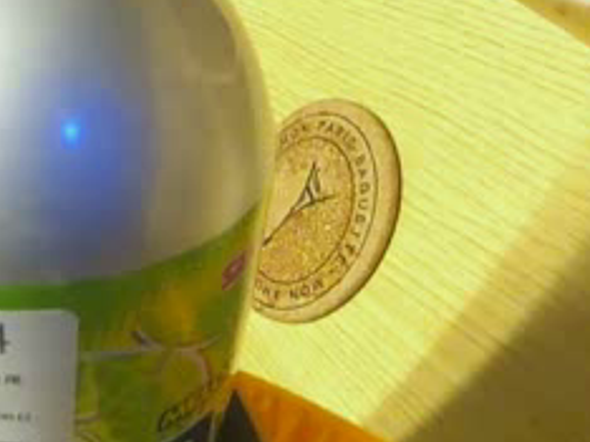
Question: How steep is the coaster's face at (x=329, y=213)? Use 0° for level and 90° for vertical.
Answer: 1°.

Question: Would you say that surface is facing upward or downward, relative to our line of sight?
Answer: Upward.

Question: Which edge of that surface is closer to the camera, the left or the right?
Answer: The right edge.

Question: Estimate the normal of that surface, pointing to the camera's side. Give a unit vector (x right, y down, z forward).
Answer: [-0.70, -0.21, -0.68]

